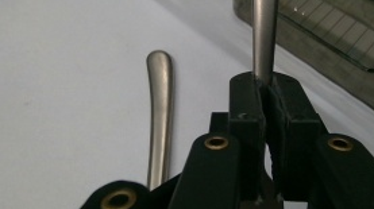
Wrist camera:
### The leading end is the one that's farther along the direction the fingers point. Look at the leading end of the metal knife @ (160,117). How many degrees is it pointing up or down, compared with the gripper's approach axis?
41 degrees up

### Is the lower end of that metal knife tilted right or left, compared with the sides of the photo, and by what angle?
1 degree left

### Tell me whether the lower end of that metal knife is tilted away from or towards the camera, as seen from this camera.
Towards the camera

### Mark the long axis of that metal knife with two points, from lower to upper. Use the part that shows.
(160,188) and (161,50)

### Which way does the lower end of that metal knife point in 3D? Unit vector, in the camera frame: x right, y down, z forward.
(0.04, 0.90, -0.43)

